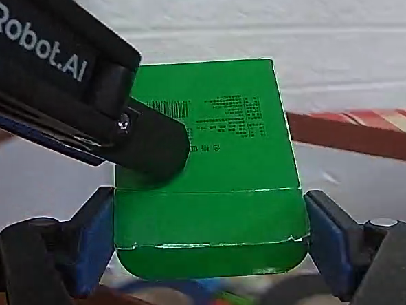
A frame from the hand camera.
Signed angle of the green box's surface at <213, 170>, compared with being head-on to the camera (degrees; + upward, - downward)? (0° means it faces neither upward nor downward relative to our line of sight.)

37

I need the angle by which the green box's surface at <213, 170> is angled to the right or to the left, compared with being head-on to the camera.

to the left by 1 degree

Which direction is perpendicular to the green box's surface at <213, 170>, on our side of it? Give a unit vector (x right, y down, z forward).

x=-0.03, y=-0.63, z=-0.77

